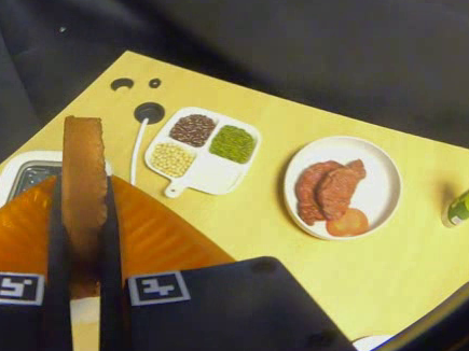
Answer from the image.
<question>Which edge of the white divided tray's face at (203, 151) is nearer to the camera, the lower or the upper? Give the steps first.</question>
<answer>Normal (right, down, forward): (0.15, -0.49, -0.86)
Result: lower</answer>
